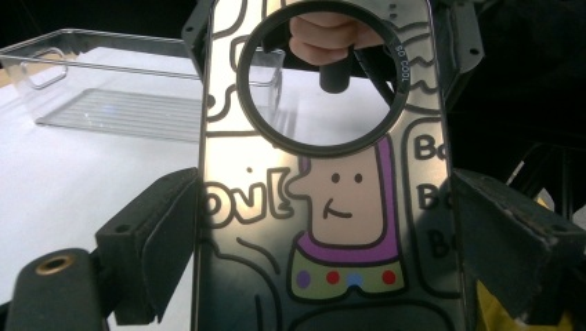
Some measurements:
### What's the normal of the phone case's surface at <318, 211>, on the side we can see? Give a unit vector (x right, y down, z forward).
[-0.03, -0.23, -0.97]

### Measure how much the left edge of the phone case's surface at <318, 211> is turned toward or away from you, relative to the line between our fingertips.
1° away

